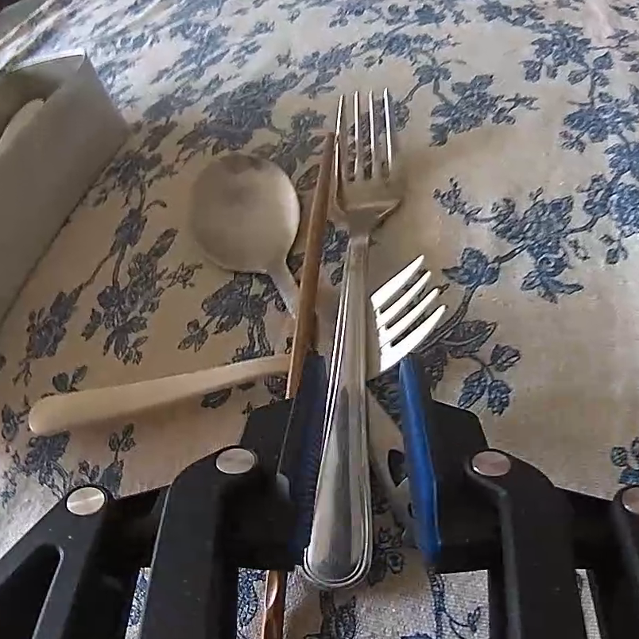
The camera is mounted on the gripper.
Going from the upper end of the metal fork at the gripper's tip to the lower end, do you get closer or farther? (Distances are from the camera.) closer
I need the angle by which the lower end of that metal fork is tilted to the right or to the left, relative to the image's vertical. left by 4 degrees
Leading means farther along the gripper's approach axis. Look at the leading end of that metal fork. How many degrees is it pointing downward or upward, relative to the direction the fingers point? up by 34 degrees
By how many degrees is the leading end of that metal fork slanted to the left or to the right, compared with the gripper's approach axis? right by 3 degrees
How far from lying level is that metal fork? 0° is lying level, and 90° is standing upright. 4 degrees
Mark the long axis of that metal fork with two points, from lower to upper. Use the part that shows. [338, 590] and [370, 90]
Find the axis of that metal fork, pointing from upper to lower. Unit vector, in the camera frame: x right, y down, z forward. [-0.10, 0.84, -0.54]
